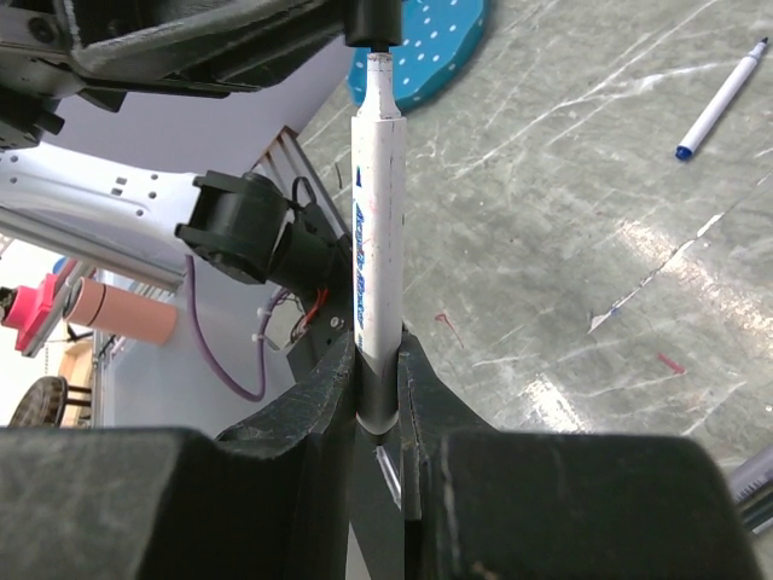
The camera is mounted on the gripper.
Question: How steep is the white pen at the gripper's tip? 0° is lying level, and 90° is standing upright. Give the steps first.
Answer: Ends: upper x=379, y=52; lower x=379, y=437
Axis, lower to upper (right, down, forward): x=0.00, y=-0.93, z=-0.37
Up: x=-0.65, y=-0.34, z=-0.68
Result: 35 degrees

